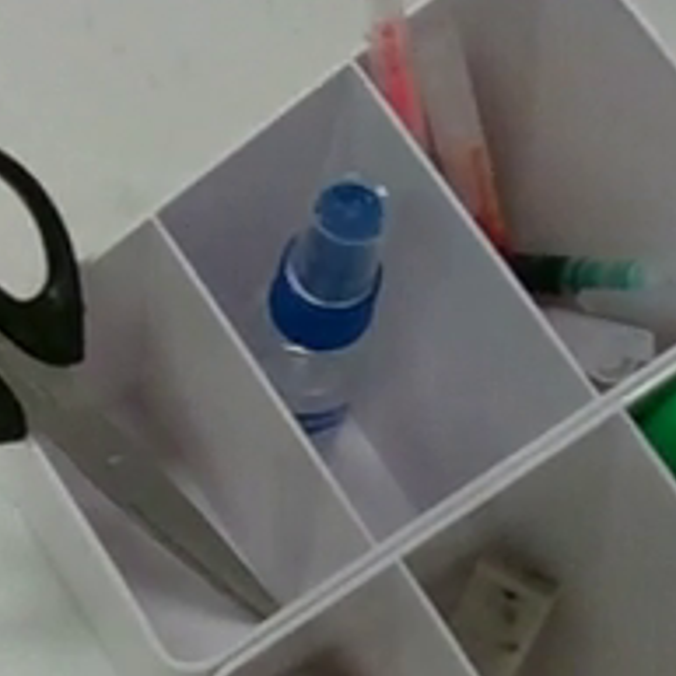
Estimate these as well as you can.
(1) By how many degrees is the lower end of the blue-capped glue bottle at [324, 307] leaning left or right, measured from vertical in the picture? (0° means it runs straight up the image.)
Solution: left by 11 deg
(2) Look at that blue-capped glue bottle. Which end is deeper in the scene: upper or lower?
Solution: lower
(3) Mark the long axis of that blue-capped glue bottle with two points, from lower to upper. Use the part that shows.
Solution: [300, 433] and [349, 175]
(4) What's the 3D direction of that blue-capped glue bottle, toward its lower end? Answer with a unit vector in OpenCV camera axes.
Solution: x=-0.13, y=0.63, z=0.77
